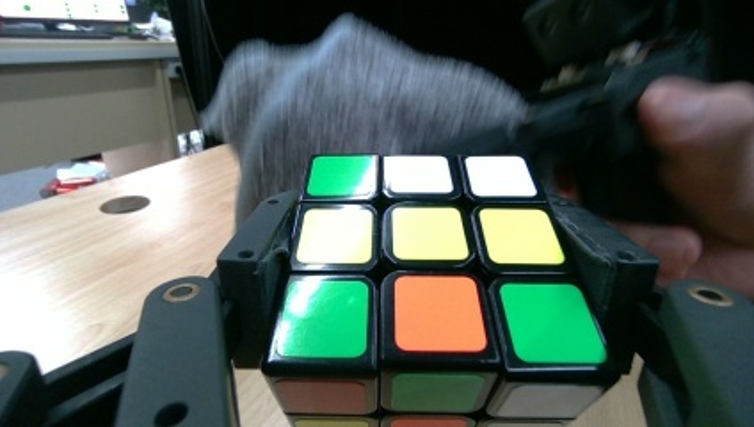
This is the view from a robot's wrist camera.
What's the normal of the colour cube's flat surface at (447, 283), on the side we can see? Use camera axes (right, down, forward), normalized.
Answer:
[-0.03, -0.69, -0.72]
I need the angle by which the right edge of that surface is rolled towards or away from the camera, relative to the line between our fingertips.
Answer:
Towards the camera by 2°.
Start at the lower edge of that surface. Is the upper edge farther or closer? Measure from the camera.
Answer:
Farther.
